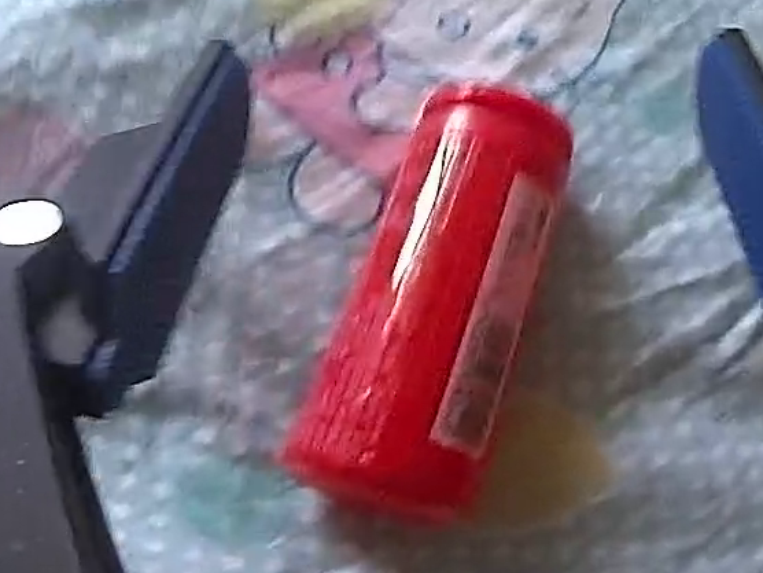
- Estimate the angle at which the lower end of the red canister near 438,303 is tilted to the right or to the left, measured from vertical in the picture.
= To the left by 17 degrees.
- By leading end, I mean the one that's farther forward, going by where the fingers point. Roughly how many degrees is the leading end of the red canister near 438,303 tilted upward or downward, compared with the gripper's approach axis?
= Upward by 23 degrees.
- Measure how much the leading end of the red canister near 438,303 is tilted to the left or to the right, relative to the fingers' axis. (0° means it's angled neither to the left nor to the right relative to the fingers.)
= To the right by 16 degrees.
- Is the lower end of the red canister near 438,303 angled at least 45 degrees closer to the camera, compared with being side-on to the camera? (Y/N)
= N
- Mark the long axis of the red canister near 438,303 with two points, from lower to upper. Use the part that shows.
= 370,516 and 502,86
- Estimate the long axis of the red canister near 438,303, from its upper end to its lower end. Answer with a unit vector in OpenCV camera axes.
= [-0.30, 0.89, -0.35]
